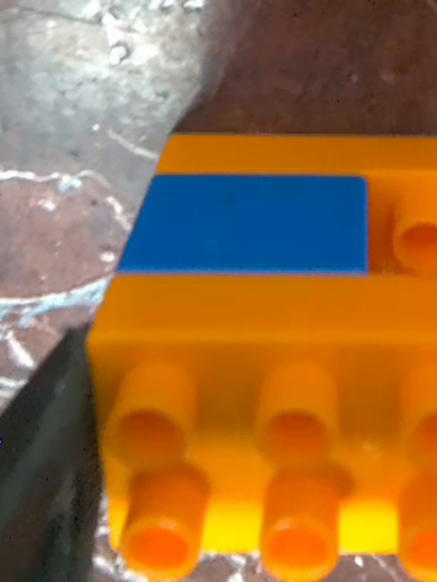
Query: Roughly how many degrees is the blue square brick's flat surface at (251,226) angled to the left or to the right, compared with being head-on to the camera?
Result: left by 4 deg
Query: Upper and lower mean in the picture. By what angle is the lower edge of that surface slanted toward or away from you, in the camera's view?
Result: toward by 52 deg
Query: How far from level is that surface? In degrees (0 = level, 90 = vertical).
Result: 89 deg
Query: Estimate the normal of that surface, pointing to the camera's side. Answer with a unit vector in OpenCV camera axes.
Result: [-0.07, -0.75, -0.66]
